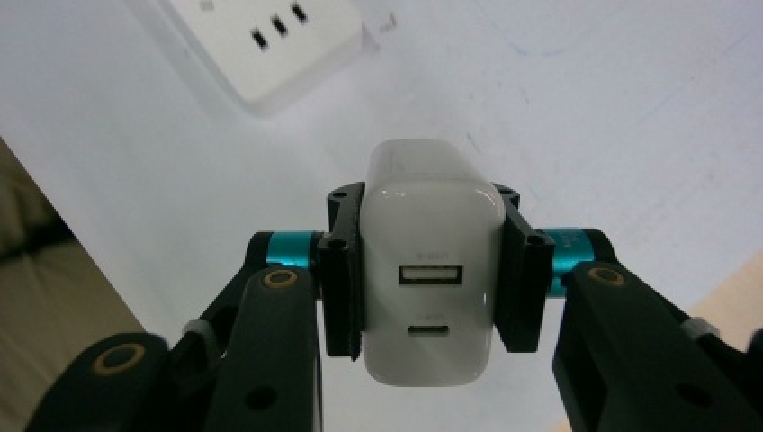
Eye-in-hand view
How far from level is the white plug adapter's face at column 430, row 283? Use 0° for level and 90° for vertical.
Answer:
19°.
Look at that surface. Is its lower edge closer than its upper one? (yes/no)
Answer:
No.
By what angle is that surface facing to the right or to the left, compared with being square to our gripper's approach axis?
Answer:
0°.
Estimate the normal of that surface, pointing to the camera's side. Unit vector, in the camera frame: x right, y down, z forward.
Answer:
x=0.01, y=0.26, z=-0.97
